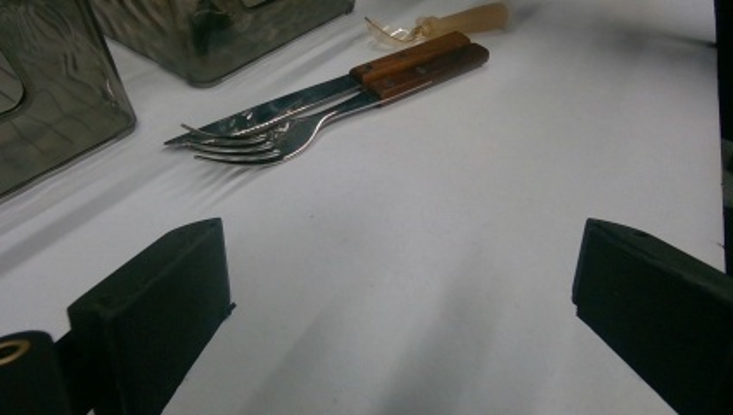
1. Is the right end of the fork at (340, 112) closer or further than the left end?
further
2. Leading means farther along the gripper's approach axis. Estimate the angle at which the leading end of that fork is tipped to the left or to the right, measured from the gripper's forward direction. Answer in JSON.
{"direction": "right", "degrees": 54}
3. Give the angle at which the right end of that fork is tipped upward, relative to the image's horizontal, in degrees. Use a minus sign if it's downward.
24
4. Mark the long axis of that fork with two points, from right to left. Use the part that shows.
(487, 47) and (199, 176)
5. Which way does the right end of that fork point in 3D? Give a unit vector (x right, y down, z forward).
x=0.77, y=-0.47, z=0.43
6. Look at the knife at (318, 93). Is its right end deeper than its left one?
yes
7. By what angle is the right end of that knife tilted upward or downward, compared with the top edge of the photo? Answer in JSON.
{"direction": "up", "degrees": 21}
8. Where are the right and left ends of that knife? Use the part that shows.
(468, 35) and (169, 152)
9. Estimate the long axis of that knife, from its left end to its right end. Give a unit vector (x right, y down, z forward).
x=0.78, y=-0.45, z=0.43
